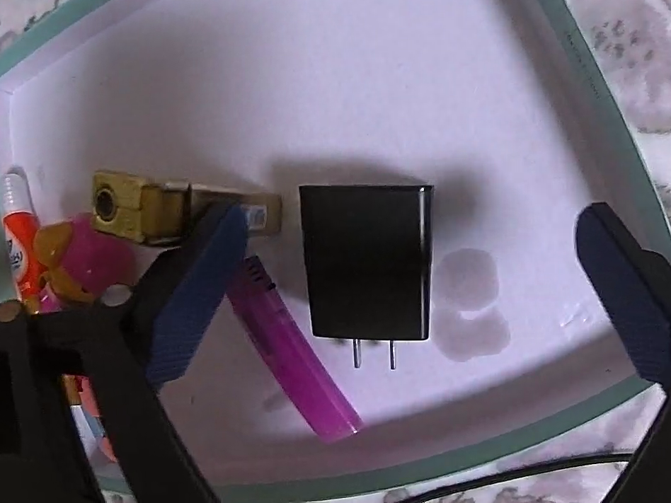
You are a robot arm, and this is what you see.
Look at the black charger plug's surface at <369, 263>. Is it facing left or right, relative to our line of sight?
left

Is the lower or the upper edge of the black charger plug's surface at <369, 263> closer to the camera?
the upper edge

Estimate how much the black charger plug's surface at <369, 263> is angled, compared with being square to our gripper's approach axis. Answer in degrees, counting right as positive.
-4

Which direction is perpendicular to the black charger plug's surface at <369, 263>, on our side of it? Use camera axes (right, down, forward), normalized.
(-0.22, 0.17, -0.96)

